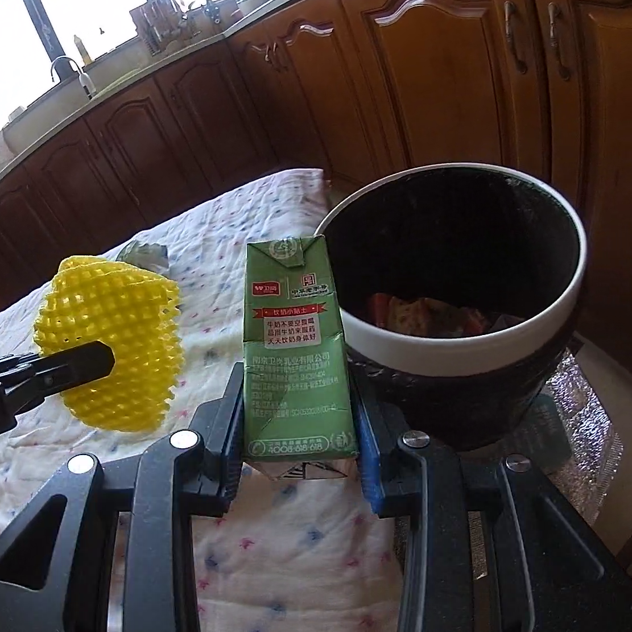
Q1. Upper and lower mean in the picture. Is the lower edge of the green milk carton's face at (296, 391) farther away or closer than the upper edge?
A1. closer

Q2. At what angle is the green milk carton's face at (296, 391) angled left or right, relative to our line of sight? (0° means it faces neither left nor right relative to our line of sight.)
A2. left by 7°

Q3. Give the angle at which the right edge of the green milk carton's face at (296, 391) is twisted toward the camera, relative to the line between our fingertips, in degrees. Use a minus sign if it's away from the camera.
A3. 7

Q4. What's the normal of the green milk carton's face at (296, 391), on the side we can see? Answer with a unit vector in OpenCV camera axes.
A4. [-0.07, -0.58, -0.81]

